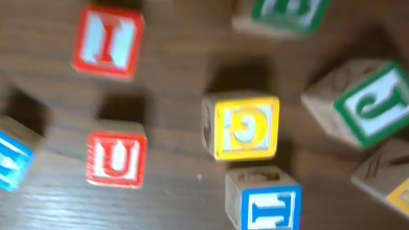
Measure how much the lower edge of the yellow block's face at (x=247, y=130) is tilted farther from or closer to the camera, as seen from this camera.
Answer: Farther by 14 degrees.
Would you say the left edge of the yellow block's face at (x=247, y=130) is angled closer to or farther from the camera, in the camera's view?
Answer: Closer.
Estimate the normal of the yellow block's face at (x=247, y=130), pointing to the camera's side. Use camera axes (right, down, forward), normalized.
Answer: x=0.21, y=0.19, z=-0.96
